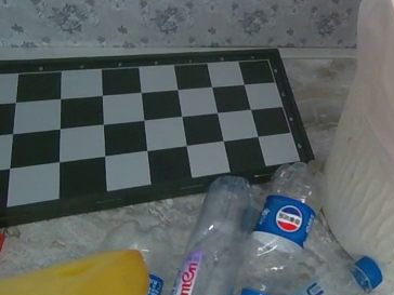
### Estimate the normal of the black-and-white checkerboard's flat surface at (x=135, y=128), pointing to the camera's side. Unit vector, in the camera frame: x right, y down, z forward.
(0.01, -0.52, -0.85)

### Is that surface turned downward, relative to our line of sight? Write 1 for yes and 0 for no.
0

